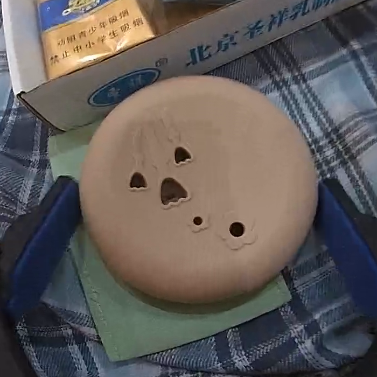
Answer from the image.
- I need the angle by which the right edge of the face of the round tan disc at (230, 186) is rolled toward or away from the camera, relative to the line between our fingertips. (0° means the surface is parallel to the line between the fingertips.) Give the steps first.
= Normal (right, down, forward): x=-0.05, y=-0.22, z=-0.97
Line between the fingertips: x=1.00, y=0.00, z=0.00
Result: 3 degrees toward the camera.
